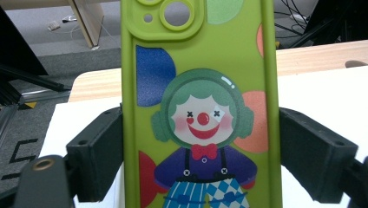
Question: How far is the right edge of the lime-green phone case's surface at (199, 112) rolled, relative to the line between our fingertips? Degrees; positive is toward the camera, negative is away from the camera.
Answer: -1

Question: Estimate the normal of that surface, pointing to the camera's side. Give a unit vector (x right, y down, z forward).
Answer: [0.01, -0.03, -1.00]

